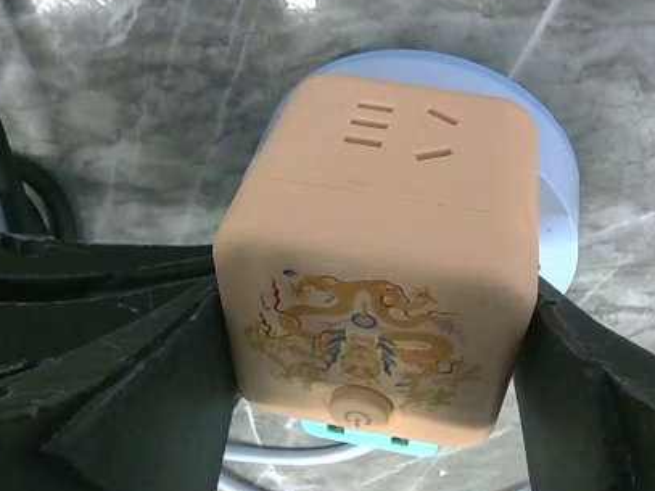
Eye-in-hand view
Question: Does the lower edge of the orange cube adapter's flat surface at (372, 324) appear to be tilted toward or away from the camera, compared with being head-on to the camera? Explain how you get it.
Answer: Normal (right, down, forward): x=-0.27, y=0.57, z=-0.77
Result: Away

